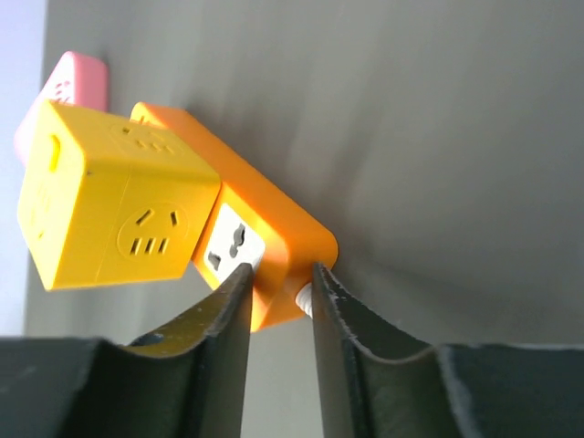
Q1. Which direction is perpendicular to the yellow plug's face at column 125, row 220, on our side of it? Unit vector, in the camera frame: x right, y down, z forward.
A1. x=0.62, y=0.52, z=-0.59

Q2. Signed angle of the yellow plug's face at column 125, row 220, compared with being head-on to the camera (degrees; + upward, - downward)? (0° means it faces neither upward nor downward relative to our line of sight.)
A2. -33

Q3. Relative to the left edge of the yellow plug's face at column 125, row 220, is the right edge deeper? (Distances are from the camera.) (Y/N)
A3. Y

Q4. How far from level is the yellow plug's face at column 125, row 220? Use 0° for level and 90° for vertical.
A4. 89°

